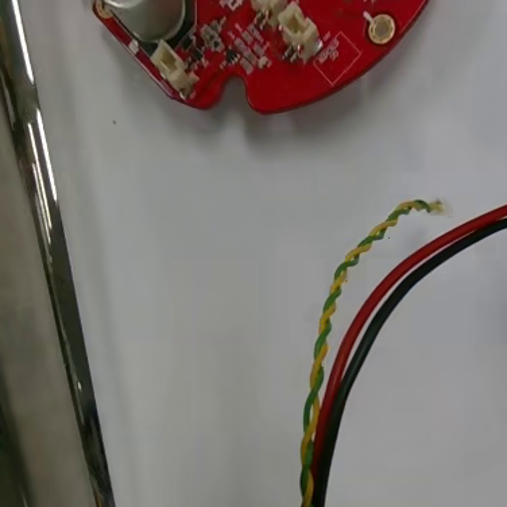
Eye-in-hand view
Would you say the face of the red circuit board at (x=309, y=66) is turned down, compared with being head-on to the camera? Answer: Nope.
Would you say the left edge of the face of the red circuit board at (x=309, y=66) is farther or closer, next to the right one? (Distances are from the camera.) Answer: Farther.
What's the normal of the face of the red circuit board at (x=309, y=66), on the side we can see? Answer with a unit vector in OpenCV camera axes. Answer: (-0.26, -0.16, -0.95)
